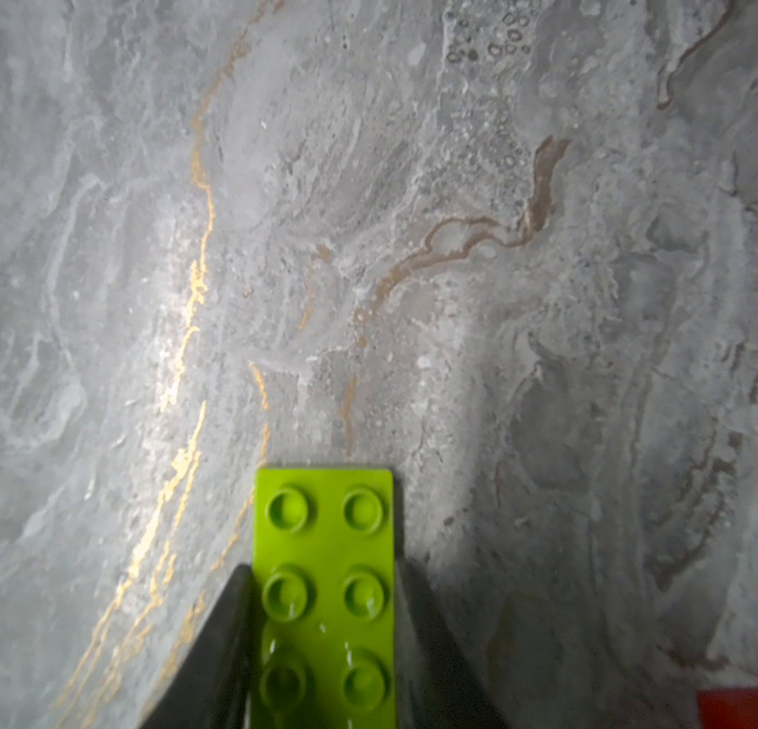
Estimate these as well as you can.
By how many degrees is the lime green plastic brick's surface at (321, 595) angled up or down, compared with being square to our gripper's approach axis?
up by 38°
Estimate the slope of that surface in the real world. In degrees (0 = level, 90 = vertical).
4°
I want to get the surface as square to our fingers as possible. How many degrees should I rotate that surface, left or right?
turn it right by 1°
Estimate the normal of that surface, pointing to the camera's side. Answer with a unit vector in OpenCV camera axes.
(0.10, -0.18, -0.98)
